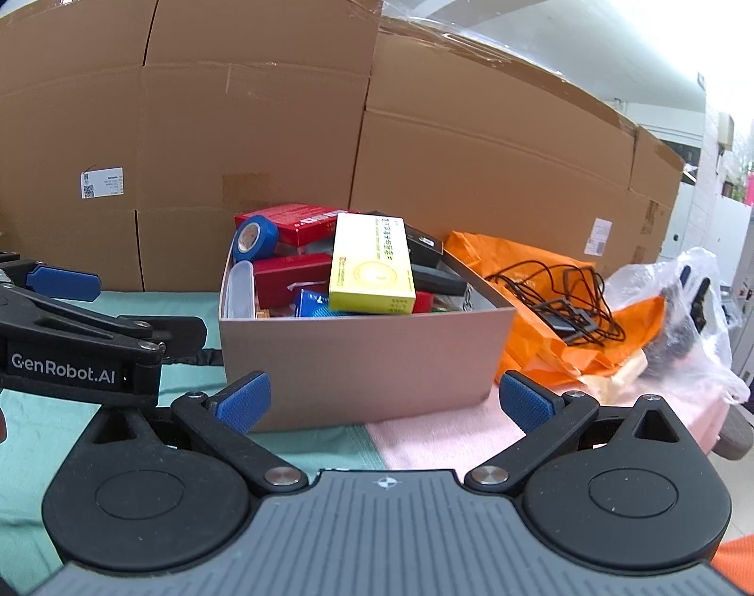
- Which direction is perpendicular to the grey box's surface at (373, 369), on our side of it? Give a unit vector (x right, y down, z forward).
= (0.28, 0.43, -0.86)
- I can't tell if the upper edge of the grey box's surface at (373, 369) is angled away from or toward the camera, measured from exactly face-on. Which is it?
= toward the camera
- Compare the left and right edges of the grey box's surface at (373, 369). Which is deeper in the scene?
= the right edge
